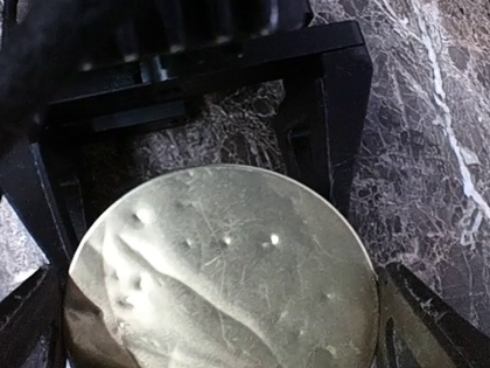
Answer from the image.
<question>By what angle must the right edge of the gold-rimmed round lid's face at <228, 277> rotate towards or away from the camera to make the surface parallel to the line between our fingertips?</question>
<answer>turn it towards the camera by 1°</answer>
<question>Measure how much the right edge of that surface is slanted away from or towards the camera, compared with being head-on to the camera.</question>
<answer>away by 2°</answer>
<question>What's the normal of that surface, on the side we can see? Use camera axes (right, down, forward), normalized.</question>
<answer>x=0.07, y=-0.28, z=-0.96</answer>
